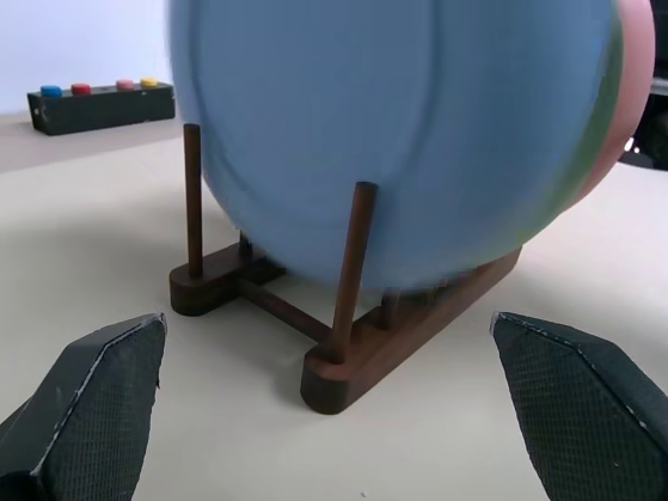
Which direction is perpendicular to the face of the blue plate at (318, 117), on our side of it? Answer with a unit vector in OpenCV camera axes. x=-0.60, y=0.30, z=-0.74
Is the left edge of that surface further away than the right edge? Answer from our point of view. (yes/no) Yes
